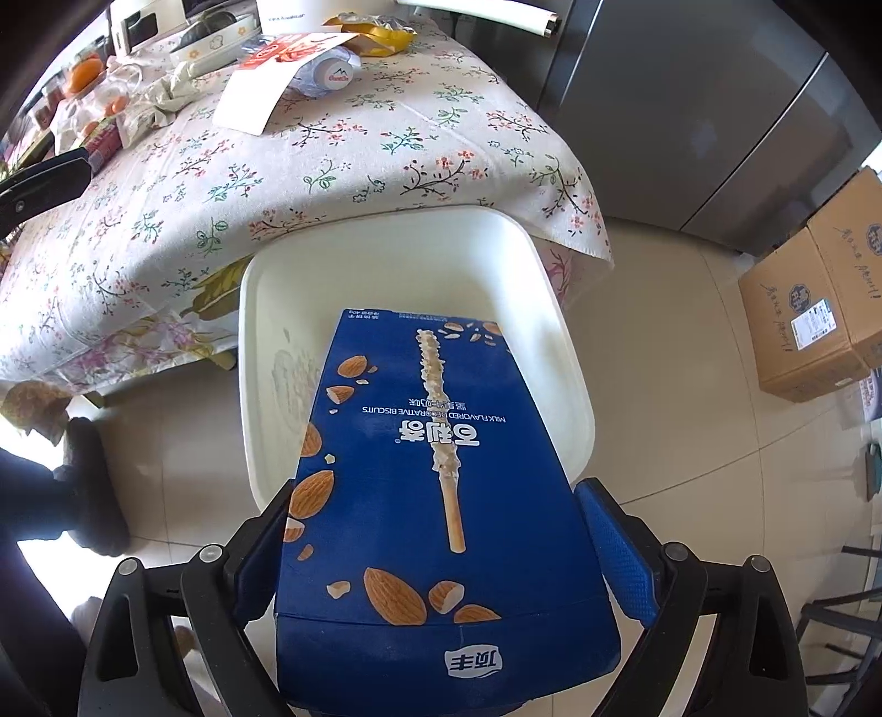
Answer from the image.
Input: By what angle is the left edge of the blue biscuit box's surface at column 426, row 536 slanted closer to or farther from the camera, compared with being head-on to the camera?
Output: Closer to the camera by 6°
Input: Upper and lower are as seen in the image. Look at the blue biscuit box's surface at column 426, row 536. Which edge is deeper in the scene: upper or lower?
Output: The upper edge
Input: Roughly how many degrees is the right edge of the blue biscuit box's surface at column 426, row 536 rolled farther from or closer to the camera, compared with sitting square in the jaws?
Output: Farther from the camera by 7°
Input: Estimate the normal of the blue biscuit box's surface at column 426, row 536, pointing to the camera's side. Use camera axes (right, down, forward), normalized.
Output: (0.12, -0.82, -0.56)
